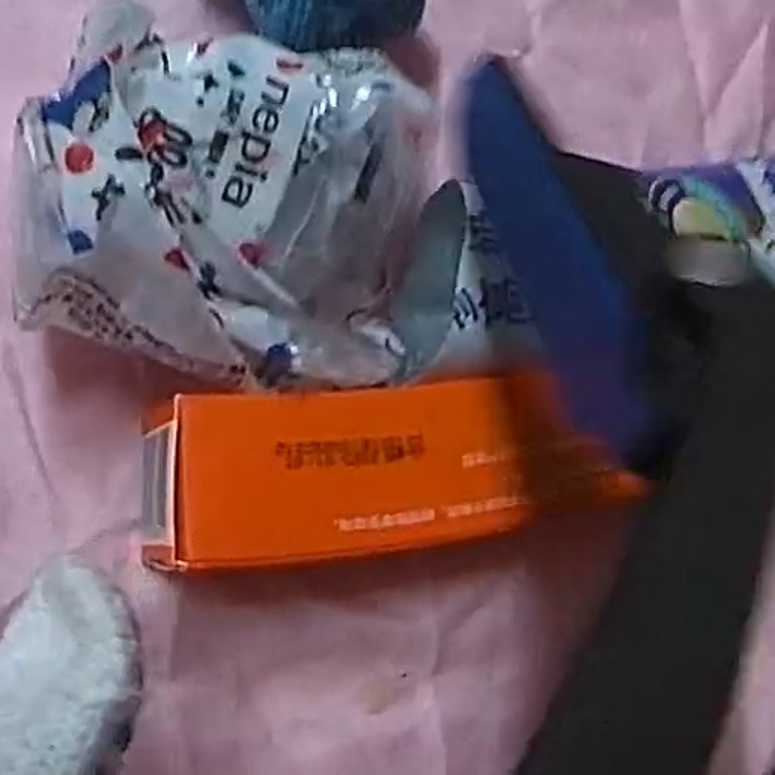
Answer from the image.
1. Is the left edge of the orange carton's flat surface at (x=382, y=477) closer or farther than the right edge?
closer
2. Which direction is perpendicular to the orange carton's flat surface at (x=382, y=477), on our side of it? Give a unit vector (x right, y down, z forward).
x=0.41, y=-0.19, z=-0.89
